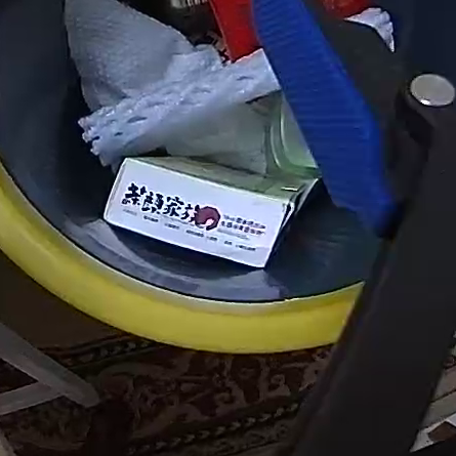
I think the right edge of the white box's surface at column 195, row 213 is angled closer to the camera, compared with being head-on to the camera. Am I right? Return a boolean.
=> true
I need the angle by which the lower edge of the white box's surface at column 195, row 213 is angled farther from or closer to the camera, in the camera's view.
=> farther by 3 degrees
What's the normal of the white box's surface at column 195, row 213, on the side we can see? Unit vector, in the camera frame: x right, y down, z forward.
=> x=-0.14, y=0.08, z=-0.99
